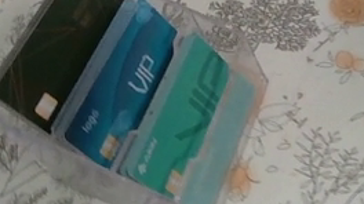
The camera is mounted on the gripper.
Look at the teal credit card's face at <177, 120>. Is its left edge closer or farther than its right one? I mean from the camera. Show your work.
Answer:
Normal (right, down, forward): x=0.63, y=-0.09, z=-0.77
Result: closer
